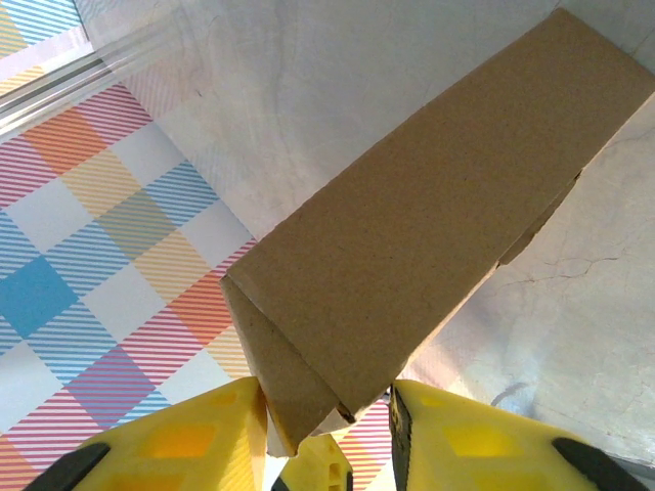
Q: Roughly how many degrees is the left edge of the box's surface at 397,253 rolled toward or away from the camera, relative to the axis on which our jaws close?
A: 1 degree toward
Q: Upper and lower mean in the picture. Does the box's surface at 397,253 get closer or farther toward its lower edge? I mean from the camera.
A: closer
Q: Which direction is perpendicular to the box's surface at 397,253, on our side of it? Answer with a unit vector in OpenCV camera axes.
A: x=0.02, y=-0.39, z=-0.92
